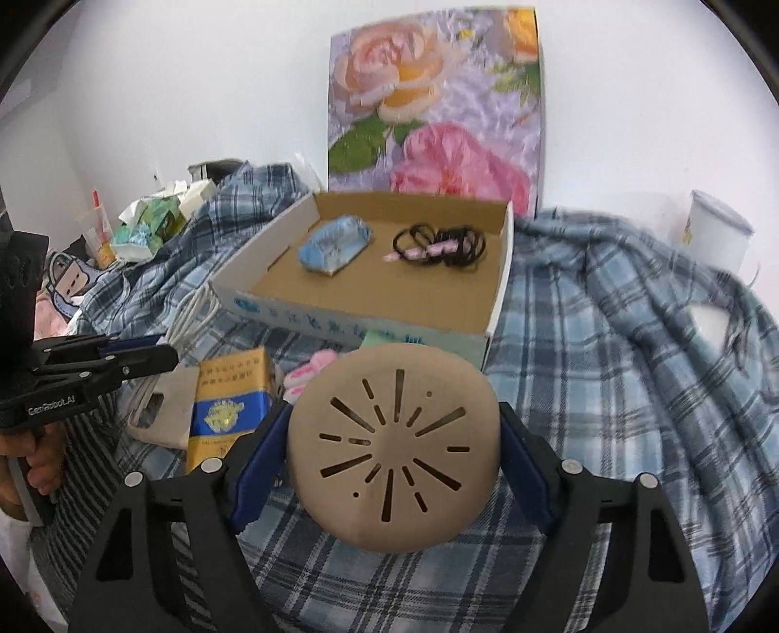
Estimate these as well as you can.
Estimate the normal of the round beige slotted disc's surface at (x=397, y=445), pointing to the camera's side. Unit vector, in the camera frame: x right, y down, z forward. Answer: x=-0.12, y=-0.44, z=-0.89
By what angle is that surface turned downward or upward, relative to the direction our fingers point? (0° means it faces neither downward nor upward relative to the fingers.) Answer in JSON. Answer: {"direction": "up", "degrees": 39}
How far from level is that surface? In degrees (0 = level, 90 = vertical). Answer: 21°
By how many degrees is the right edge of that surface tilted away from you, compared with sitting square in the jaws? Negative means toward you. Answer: -7
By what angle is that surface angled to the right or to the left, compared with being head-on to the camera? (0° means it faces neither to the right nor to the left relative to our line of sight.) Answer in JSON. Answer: {"direction": "left", "degrees": 6}
